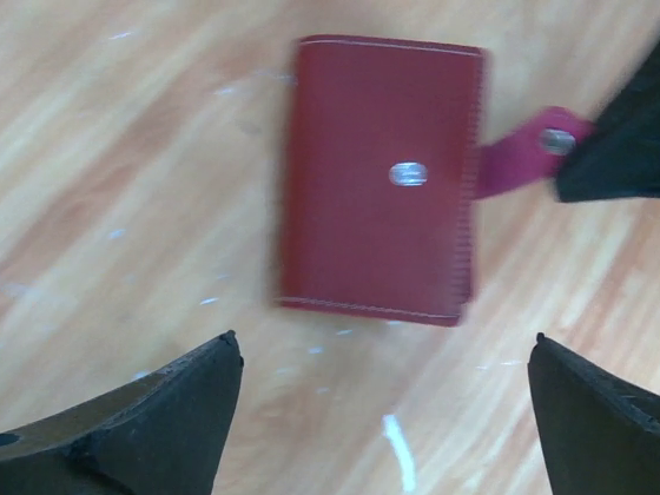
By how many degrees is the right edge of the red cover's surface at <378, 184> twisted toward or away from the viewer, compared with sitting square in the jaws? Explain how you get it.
Normal (right, down, forward): x=-0.18, y=-0.15, z=-0.97
Line between the fingertips: x=0.99, y=0.01, z=-0.11
Result: 4 degrees toward

